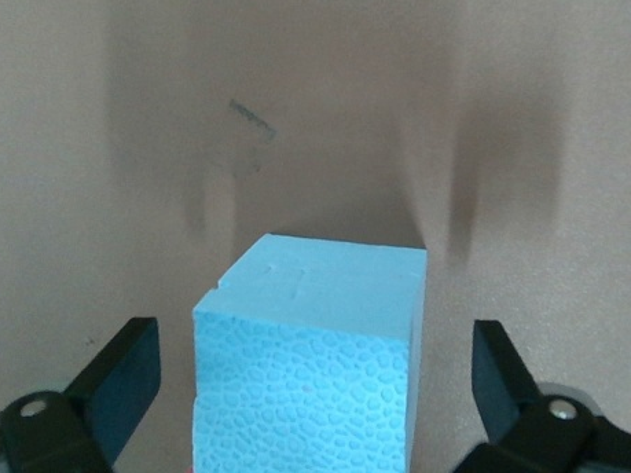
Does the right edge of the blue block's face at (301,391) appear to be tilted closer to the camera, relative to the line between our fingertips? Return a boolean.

True

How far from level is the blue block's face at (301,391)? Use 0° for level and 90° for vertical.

1°

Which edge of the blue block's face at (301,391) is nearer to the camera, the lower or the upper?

The upper edge

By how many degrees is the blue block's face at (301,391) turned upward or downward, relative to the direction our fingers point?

Downward by 5°

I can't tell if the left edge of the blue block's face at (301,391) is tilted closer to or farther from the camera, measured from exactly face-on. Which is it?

Farther from the camera

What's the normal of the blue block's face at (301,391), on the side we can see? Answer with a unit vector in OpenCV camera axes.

x=-0.23, y=0.33, z=-0.92

